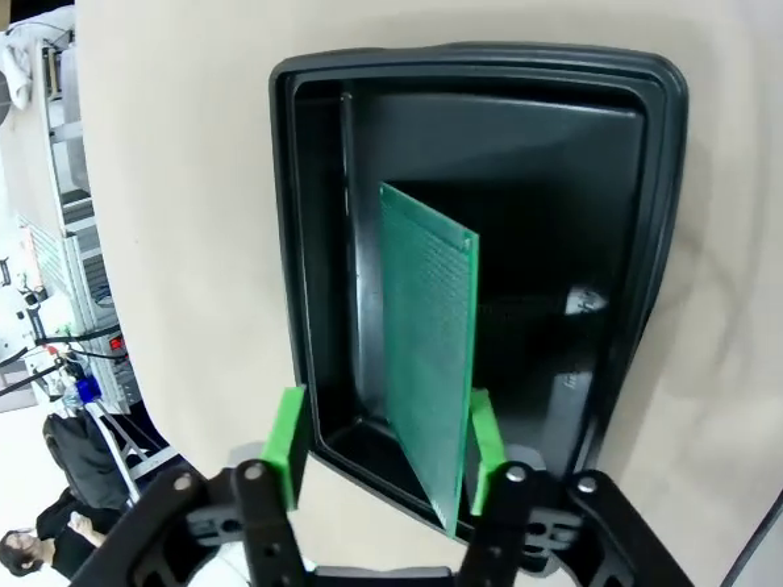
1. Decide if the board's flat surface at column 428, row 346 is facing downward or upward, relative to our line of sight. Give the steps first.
Normal (right, down, forward): [-0.94, 0.15, -0.31]
Result: Downward
